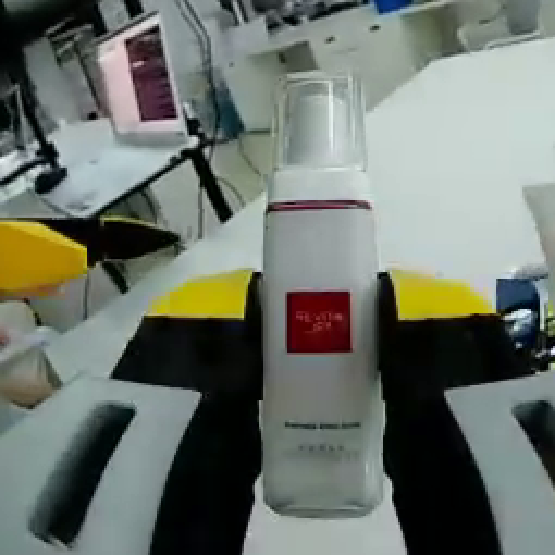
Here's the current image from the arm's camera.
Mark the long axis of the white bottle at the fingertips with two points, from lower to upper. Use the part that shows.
326,516 and 316,74
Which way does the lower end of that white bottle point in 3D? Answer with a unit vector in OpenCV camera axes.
x=-0.01, y=0.99, z=-0.15
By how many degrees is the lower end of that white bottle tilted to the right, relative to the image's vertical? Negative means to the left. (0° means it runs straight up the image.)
1
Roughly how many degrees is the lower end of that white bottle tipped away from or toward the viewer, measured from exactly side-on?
Toward by 7°.
